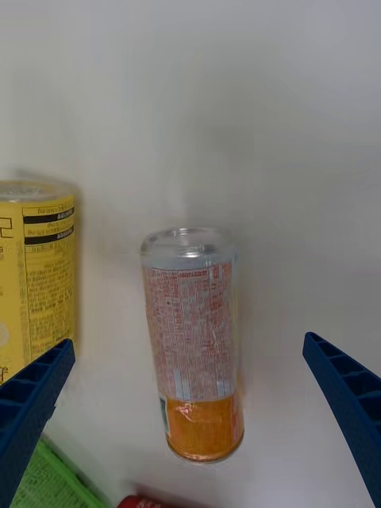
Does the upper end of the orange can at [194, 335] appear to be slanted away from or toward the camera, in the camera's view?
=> toward the camera
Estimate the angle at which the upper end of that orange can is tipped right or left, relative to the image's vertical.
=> 6 deg left
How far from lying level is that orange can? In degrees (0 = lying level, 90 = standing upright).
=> 0 deg
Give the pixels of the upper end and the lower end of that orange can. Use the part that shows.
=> [184, 228] and [206, 461]
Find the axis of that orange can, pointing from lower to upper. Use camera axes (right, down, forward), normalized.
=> x=-0.09, y=-0.95, z=-0.29
